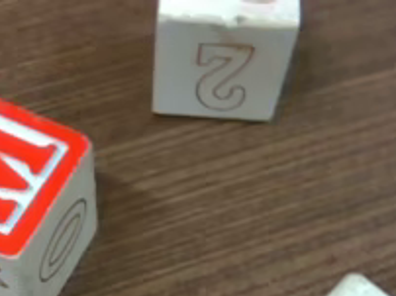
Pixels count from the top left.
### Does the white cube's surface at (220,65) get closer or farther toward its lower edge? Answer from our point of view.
Farther.

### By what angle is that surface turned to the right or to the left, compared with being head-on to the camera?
1° left.

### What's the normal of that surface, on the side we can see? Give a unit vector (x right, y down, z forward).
x=-0.03, y=0.78, z=-0.63

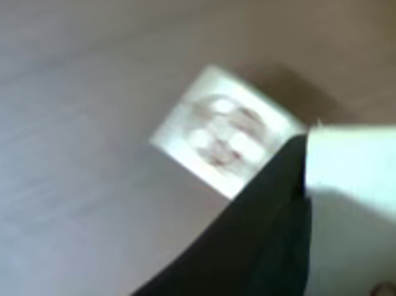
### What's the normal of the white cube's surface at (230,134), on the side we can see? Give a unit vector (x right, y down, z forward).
x=-0.19, y=0.04, z=-0.98

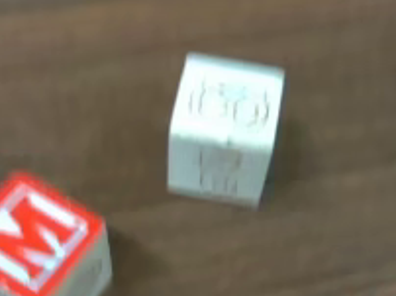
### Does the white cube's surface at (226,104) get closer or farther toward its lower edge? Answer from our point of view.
Closer.

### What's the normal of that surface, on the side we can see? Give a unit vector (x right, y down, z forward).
x=0.05, y=-0.62, z=-0.78

